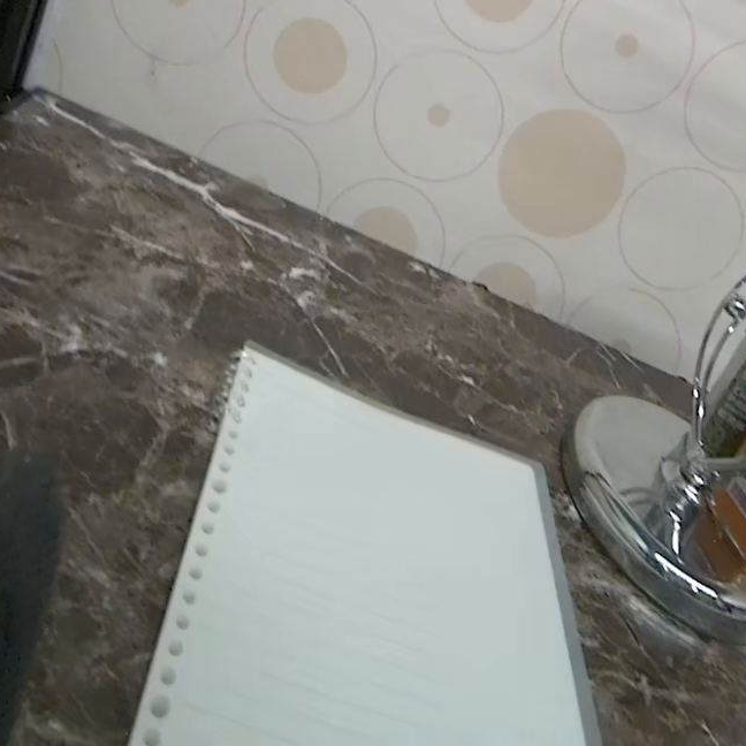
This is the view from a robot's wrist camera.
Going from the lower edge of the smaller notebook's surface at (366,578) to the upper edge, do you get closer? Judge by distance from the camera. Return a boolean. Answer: false
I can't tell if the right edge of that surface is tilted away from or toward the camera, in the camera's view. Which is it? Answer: away
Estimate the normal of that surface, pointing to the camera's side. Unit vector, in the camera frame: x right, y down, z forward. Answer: (0.42, -0.69, -0.59)
